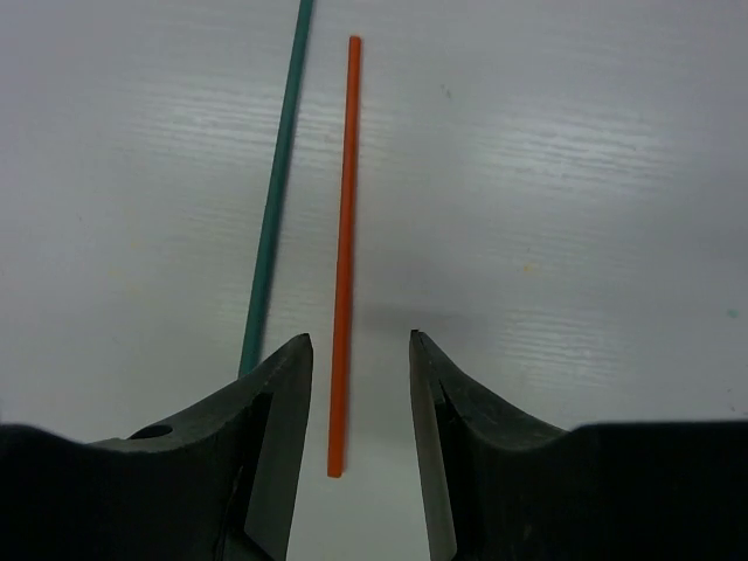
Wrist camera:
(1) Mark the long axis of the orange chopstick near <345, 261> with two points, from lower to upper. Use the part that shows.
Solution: <335, 477> and <356, 36>
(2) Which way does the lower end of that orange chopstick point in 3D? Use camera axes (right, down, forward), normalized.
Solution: (-0.06, 0.97, 0.23)
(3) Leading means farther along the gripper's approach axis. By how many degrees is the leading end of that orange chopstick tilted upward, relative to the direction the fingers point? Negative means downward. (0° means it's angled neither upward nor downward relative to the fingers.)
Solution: 53
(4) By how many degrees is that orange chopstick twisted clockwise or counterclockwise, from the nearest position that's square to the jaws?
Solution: CW by 5 degrees.
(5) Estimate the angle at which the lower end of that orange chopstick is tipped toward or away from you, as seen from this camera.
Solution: Away by 13 degrees.
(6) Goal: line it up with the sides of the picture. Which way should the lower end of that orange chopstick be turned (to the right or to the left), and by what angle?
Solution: Turn it right by 3 degrees.
